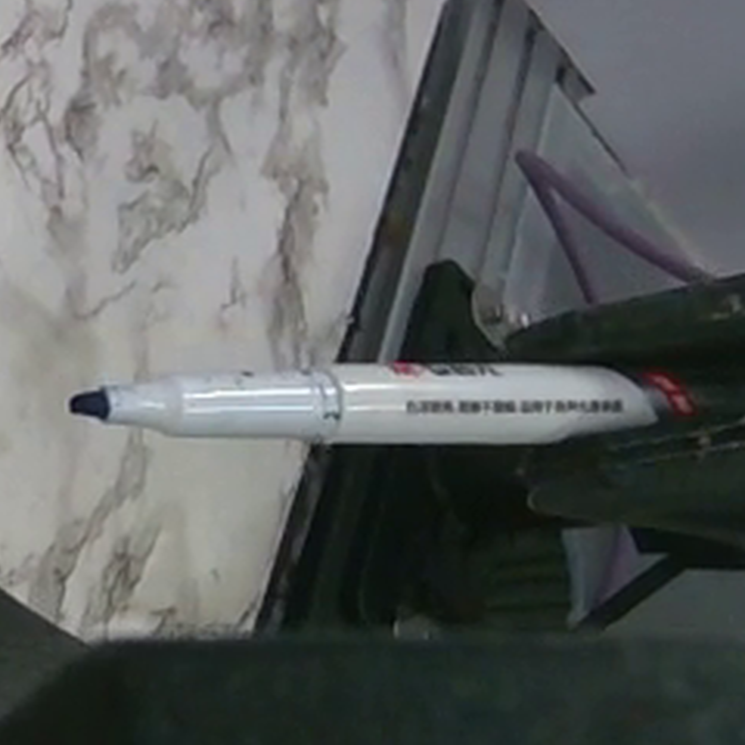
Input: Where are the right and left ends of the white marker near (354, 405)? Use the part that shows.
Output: (690, 401) and (69, 408)
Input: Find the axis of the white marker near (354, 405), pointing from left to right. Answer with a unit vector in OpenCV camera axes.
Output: (0.84, -0.02, 0.54)
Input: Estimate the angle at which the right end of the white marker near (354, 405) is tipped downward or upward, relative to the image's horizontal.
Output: 1 deg up.
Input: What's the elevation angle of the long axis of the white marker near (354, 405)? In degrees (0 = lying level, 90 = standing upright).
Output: 26 deg.
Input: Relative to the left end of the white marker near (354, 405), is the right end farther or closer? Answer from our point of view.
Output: Farther.
